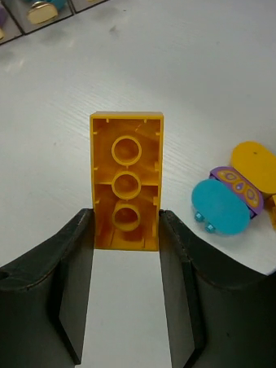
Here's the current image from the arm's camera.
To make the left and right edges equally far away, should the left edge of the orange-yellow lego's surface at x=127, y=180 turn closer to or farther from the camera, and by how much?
turn it closer to the camera by 3°
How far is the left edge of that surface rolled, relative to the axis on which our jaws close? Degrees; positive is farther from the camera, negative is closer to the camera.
2
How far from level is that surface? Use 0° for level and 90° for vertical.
32°
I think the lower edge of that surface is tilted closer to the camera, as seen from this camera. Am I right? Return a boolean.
false
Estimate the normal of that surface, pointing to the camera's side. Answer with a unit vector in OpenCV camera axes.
(-0.02, 0.30, -0.95)
